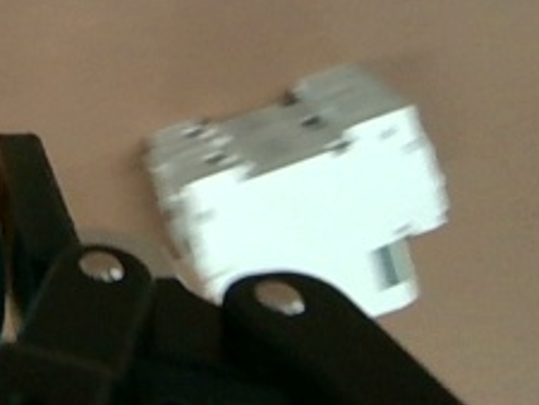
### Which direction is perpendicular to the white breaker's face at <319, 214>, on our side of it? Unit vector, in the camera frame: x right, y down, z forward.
[0.39, 0.48, -0.79]

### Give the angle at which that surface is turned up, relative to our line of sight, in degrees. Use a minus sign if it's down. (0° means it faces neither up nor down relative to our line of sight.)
-32

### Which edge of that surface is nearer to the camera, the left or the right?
Left.

